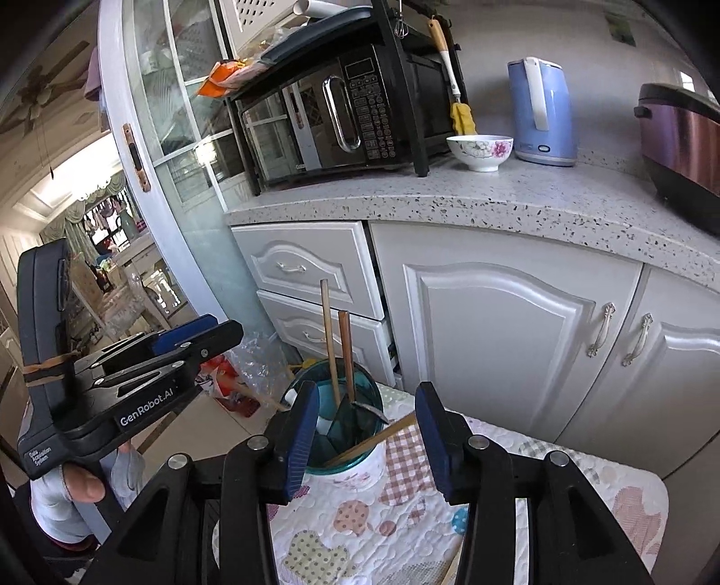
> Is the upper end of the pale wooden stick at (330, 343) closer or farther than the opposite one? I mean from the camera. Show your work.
Ends: upper (323, 279); lower (338, 407)
Axis, lower to upper (right, down, forward): (-0.08, -0.99, -0.12)
Result: Closer.
